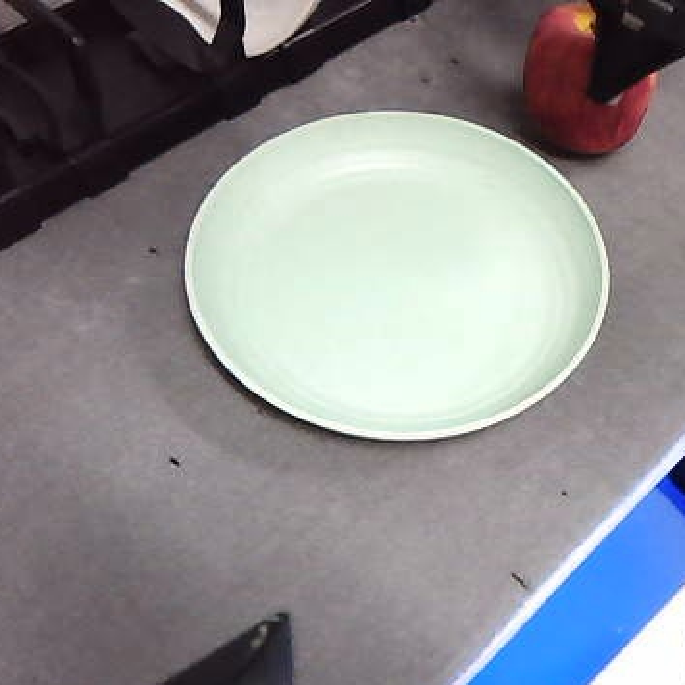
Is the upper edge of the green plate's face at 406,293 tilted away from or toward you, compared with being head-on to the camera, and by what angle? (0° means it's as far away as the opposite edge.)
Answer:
37° away from me.
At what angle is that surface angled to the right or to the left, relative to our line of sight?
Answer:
2° to the left.
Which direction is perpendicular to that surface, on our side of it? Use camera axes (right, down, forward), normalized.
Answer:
(-0.09, -0.56, -0.83)
